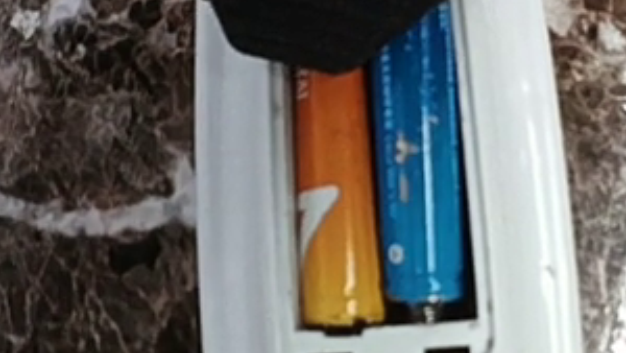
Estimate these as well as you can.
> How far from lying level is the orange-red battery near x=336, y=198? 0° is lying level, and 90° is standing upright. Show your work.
Ends: upper x=327, y=69; lower x=346, y=327
Axis, lower to upper (right, down, forward): x=-0.06, y=-0.97, z=0.22
Up: x=-0.09, y=-0.22, z=-0.97
Result: 0 degrees
